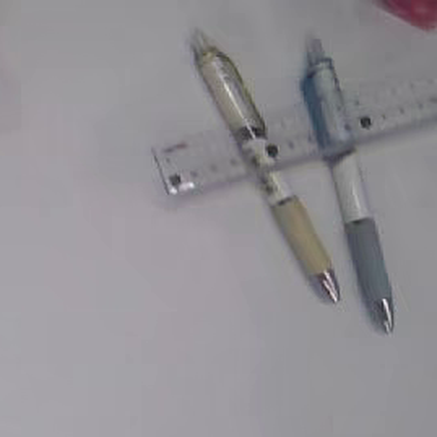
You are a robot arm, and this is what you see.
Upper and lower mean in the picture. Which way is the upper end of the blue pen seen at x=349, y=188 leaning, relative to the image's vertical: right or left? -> Left.
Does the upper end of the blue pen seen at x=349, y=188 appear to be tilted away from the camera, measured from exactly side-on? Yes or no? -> Yes.
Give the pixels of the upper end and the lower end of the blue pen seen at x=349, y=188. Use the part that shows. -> x=309, y=41 and x=388, y=332
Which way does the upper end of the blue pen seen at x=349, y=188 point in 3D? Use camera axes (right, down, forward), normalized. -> x=-0.26, y=-0.95, z=0.19
